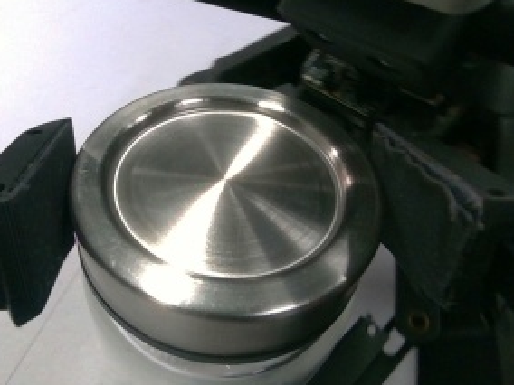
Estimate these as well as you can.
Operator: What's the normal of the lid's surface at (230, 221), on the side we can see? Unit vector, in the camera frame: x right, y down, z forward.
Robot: (0.15, -0.60, -0.79)
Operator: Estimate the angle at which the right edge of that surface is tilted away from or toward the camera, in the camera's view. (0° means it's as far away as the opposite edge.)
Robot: 7 degrees away
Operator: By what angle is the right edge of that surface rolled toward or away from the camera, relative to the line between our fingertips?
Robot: 2 degrees away
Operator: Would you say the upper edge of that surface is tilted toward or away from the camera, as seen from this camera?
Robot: Away
